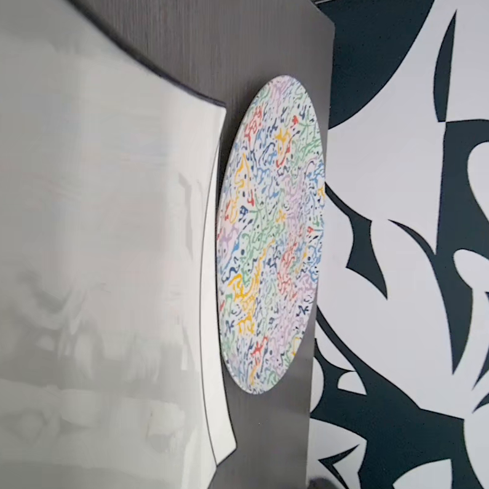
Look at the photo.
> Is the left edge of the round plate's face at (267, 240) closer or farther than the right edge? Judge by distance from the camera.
Closer.
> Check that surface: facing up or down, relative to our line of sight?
Down.
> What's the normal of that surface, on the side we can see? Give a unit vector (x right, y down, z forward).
x=0.91, y=0.09, z=-0.40
